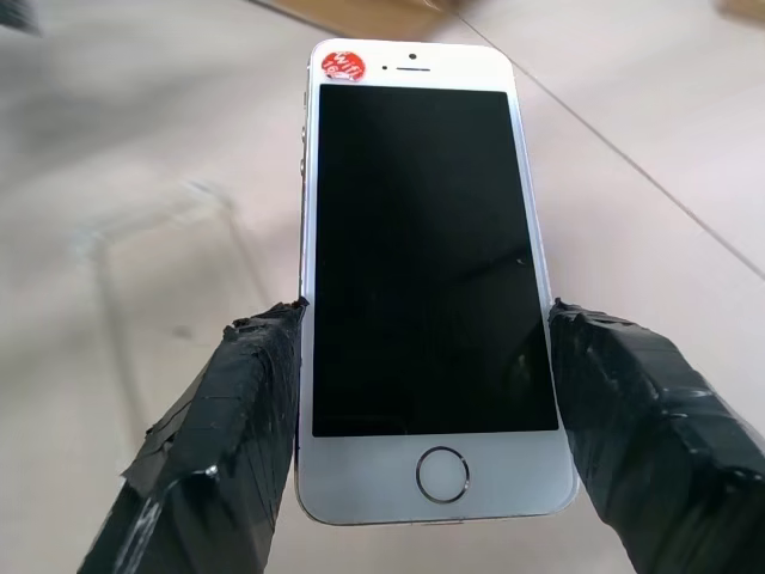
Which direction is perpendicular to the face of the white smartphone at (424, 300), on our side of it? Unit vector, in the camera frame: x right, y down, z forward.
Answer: [0.05, -0.39, -0.92]
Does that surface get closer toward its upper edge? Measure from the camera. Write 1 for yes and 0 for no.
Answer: 0
